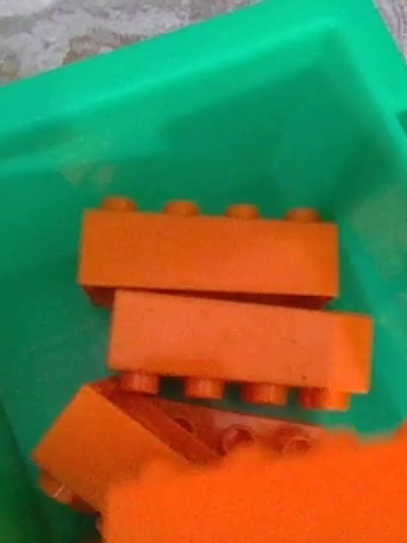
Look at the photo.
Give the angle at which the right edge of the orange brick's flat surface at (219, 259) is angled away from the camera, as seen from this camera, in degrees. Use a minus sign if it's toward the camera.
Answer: 5
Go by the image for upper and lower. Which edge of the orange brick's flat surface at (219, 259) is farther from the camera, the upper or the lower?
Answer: the upper edge
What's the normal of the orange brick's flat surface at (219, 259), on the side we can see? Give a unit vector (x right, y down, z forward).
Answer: x=0.07, y=-0.21, z=-0.97
